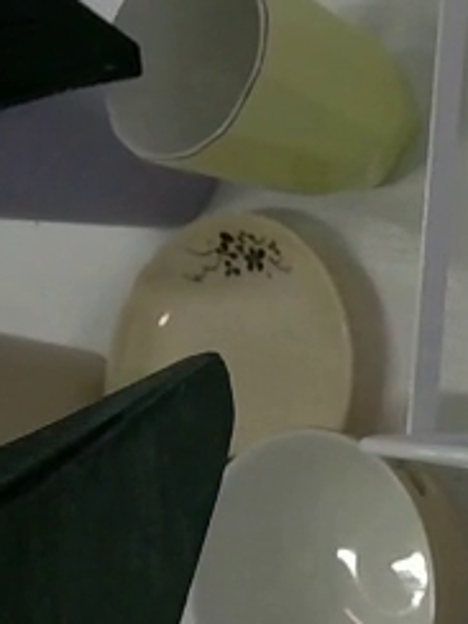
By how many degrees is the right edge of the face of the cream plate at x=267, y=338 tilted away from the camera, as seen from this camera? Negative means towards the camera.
-42

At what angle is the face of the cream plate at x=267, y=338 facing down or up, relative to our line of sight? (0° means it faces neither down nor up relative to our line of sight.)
up by 2 deg

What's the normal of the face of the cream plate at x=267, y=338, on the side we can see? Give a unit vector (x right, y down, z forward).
[-0.69, -0.05, -0.72]

